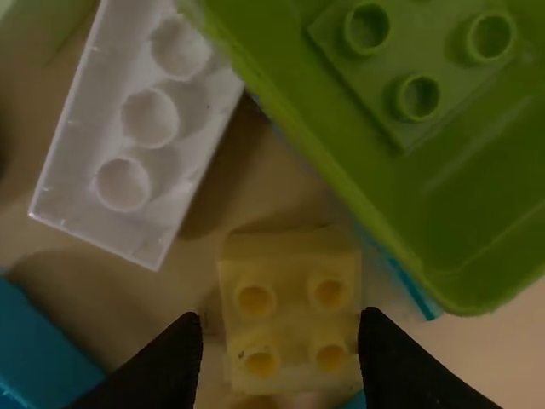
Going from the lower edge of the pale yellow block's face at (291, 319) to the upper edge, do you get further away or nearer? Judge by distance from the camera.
Nearer.
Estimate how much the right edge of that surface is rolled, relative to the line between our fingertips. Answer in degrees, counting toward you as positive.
0
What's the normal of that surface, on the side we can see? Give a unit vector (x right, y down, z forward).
x=-0.02, y=0.15, z=-0.99
